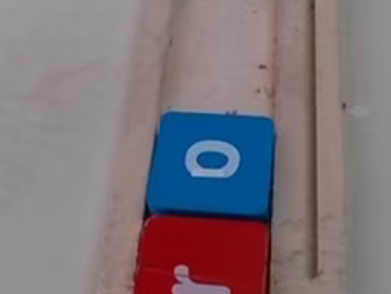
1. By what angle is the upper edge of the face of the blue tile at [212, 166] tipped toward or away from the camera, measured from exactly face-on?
33 degrees away from the camera
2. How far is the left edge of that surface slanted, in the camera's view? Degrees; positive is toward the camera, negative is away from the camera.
-3
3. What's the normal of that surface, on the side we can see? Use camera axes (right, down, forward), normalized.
[-0.07, -0.56, -0.83]
